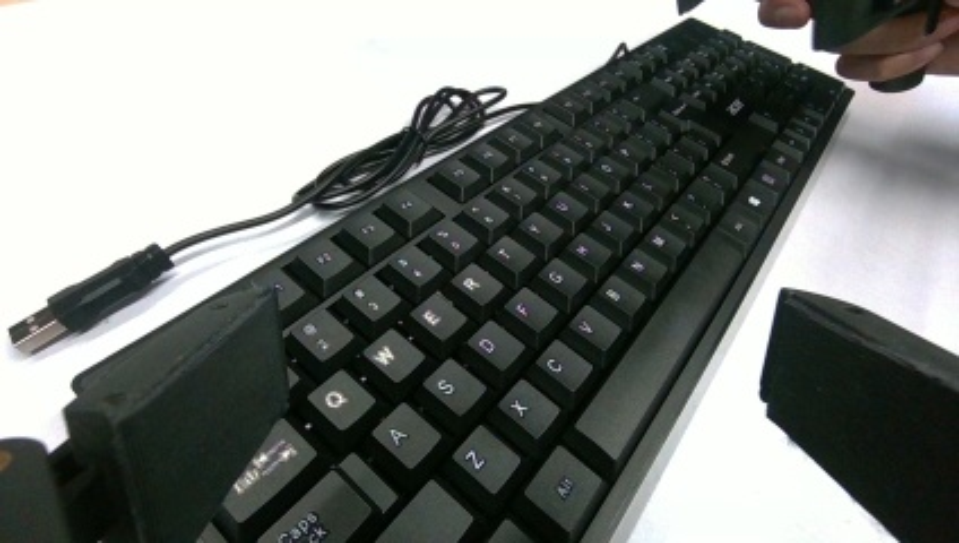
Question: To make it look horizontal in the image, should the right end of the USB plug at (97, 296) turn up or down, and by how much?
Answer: turn it down by 31°

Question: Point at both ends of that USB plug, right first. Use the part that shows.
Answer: (167, 253) and (15, 345)

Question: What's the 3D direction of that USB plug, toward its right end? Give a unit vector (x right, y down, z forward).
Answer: [0.62, -0.59, 0.51]

